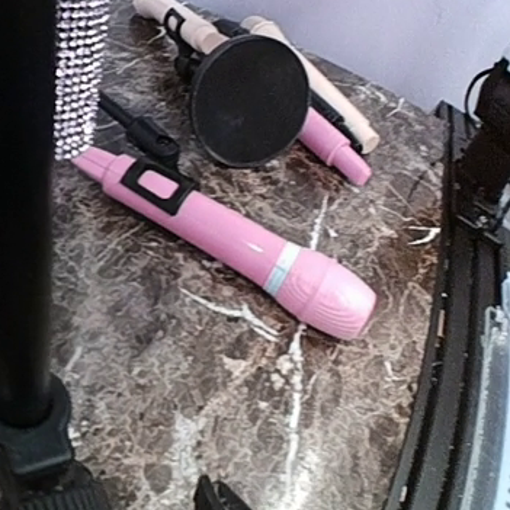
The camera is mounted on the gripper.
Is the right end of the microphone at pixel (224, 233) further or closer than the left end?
closer
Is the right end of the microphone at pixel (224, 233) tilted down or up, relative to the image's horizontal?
down
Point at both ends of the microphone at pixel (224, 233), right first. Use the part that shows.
(365, 326) and (79, 147)
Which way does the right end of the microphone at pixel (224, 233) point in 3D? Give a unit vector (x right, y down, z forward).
x=0.84, y=0.53, z=-0.09
